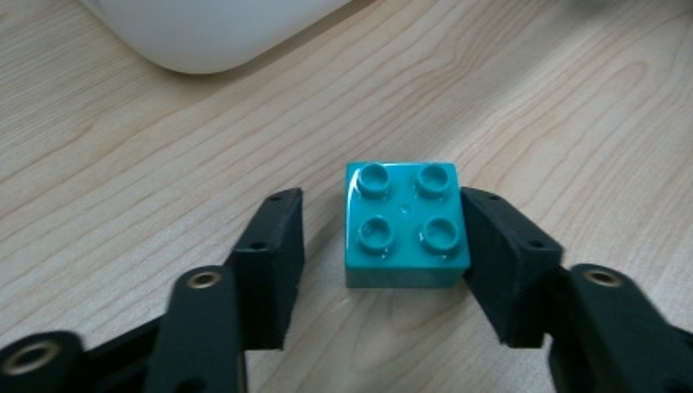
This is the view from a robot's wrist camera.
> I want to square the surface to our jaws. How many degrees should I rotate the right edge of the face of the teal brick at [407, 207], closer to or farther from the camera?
Turn it 1 degree closer to the camera.
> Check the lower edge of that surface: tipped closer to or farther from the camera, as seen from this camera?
Closer to the camera.
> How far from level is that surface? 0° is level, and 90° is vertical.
2 degrees.
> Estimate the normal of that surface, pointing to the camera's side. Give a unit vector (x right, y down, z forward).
x=0.01, y=-0.46, z=-0.89
